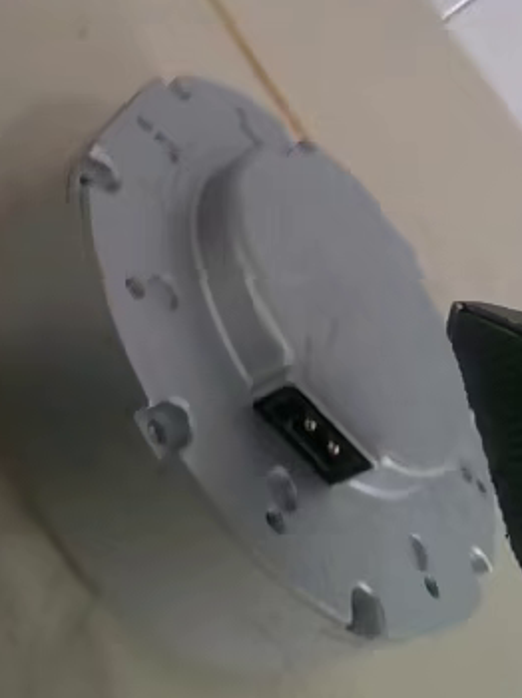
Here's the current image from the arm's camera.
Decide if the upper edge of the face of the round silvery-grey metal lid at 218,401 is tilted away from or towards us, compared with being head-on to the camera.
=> Away from us
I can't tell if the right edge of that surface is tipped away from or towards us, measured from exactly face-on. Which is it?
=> Away from us
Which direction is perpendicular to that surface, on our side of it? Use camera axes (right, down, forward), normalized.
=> (0.72, -0.43, -0.55)
